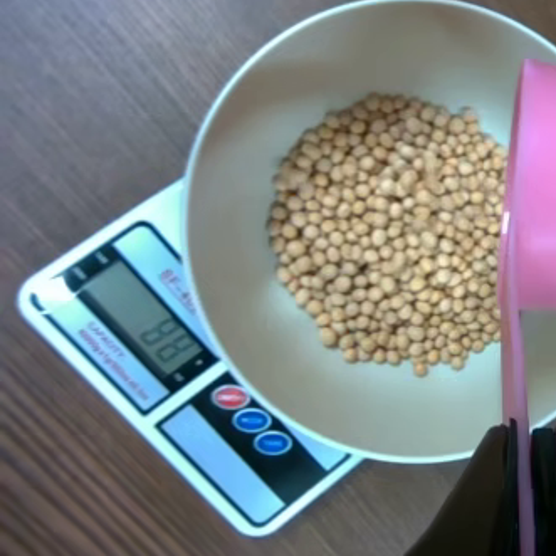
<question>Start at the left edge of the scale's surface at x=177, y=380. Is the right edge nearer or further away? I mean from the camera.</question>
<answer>nearer</answer>
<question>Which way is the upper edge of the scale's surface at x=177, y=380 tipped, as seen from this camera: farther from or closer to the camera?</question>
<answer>closer</answer>
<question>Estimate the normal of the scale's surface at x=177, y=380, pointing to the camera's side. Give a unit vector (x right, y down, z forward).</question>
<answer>[-0.17, 0.11, -0.98]</answer>
